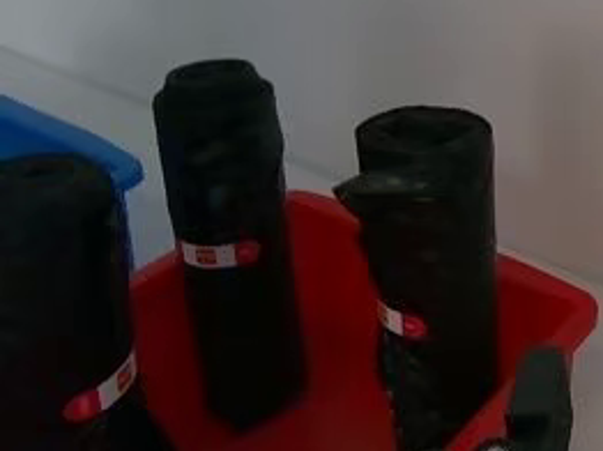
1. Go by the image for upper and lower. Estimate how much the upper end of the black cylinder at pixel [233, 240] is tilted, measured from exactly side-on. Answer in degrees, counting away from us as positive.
-35
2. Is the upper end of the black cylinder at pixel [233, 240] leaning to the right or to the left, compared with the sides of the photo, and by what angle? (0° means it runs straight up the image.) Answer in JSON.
{"direction": "left", "degrees": 10}
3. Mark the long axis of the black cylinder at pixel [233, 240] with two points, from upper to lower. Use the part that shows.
[202, 61] and [266, 423]
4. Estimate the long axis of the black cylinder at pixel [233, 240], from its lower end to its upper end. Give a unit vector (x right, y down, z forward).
[-0.13, -0.82, -0.56]
